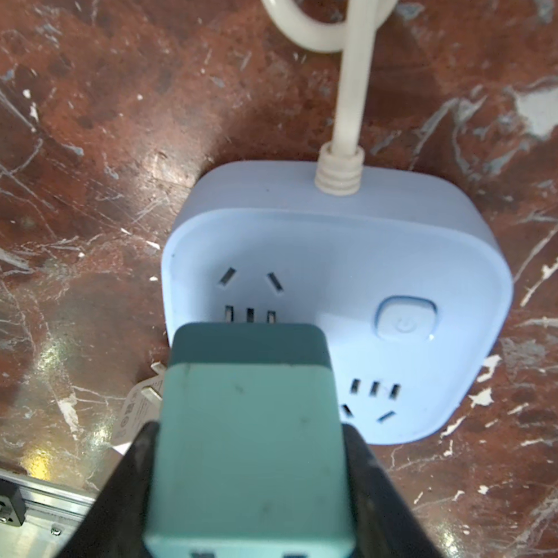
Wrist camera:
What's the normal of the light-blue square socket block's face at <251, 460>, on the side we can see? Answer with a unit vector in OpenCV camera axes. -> x=0.05, y=-0.58, z=-0.81
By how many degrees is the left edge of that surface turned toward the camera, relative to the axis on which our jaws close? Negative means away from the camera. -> -2
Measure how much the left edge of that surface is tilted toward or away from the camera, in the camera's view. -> 0°
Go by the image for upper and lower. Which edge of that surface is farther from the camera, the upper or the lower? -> the upper edge
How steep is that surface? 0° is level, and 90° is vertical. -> 79°
